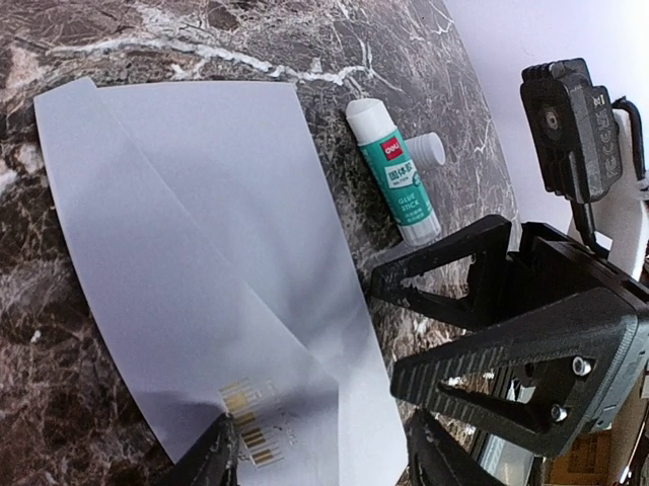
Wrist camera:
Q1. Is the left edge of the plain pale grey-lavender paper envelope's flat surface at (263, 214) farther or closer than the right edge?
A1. Closer.

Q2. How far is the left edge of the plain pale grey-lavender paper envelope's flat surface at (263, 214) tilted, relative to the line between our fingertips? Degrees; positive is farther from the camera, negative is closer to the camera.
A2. -48

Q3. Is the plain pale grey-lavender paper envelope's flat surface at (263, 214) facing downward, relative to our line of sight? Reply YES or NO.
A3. NO

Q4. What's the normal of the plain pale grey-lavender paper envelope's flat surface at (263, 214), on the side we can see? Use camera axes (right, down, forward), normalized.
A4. x=0.75, y=-0.14, z=-0.65

